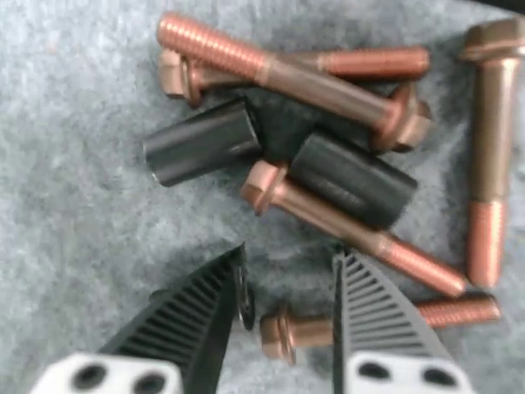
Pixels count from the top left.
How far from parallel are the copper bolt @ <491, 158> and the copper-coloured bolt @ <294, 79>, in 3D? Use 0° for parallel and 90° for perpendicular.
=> 65°
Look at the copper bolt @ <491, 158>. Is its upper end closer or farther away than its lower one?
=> closer
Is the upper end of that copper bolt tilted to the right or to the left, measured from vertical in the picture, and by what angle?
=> 4° to the right
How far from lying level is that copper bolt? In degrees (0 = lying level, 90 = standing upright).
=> 1°
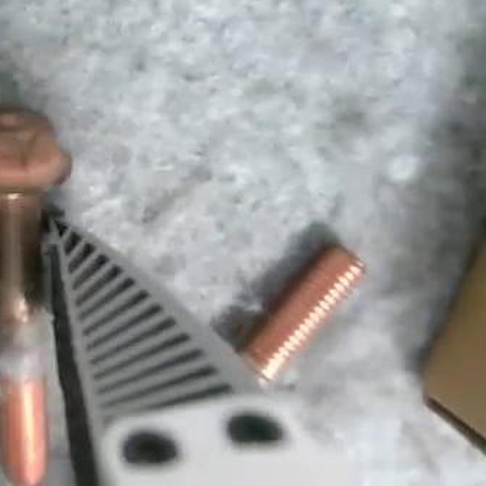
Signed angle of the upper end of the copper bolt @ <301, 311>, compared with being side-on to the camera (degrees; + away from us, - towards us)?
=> 6
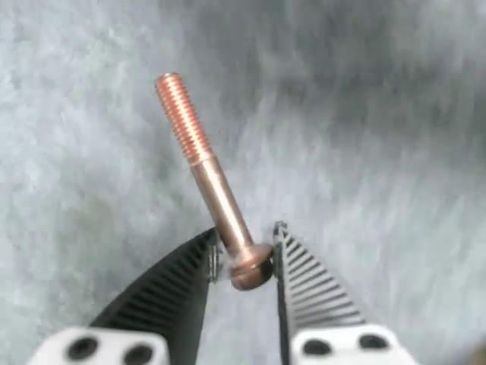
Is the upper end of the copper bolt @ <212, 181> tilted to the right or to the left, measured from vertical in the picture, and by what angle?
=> 25° to the left
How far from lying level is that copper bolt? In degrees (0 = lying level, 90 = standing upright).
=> 13°
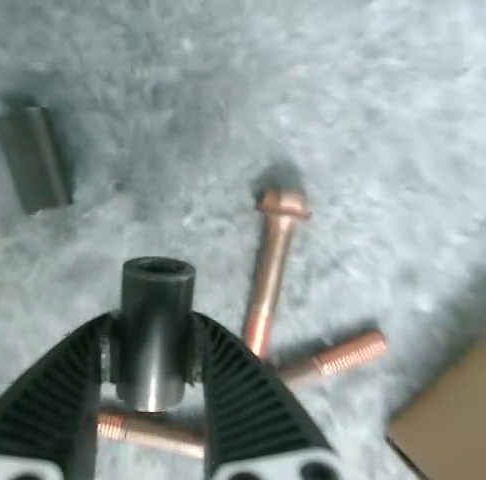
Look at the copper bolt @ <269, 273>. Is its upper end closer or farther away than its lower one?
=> closer
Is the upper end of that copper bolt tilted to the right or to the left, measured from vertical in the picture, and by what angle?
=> 11° to the right
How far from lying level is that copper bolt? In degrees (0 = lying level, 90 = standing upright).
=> 5°
